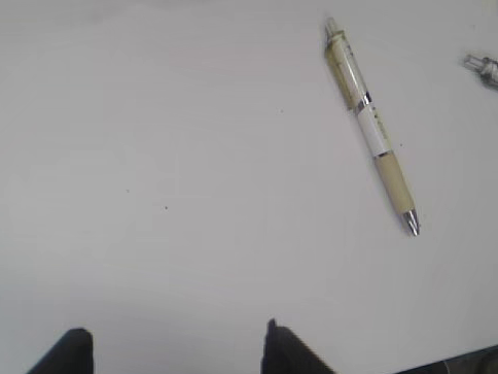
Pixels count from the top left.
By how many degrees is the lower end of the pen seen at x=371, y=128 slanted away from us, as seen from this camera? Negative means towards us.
-6
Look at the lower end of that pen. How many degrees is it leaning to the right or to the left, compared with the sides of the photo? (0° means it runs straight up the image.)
to the right by 23 degrees
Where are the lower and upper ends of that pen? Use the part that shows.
x=417, y=235 and x=325, y=20
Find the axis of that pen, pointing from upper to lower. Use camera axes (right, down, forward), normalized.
x=0.38, y=0.92, z=-0.10
